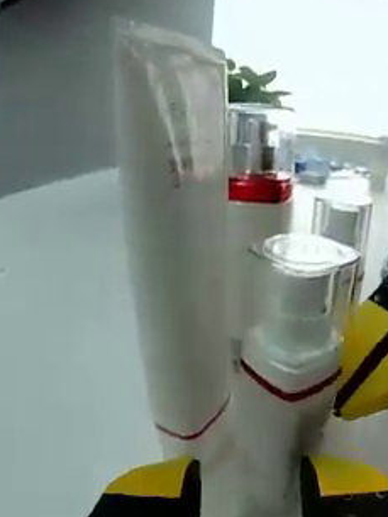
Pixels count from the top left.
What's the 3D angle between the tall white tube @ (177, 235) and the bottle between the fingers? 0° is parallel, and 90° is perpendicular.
5 degrees
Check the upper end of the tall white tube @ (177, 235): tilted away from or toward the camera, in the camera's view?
toward
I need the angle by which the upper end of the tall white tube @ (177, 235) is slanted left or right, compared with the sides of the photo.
left by 3 degrees
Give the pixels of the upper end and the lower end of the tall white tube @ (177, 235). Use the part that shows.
(175, 18) and (196, 453)
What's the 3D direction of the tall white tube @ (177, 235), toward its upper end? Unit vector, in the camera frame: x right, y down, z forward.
x=-0.04, y=-0.95, z=-0.31
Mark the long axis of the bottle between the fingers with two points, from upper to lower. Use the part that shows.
(309, 234) and (261, 513)
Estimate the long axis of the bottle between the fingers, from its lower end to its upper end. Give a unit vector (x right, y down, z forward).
x=0.04, y=-0.96, z=-0.27
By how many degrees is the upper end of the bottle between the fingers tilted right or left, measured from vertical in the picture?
right by 10 degrees
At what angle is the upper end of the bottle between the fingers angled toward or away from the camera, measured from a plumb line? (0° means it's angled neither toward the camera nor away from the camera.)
away by 7 degrees
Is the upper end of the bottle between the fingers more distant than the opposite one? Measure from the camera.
no
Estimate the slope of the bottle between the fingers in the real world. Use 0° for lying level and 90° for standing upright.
83 degrees
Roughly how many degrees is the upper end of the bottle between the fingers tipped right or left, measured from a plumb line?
right by 2 degrees
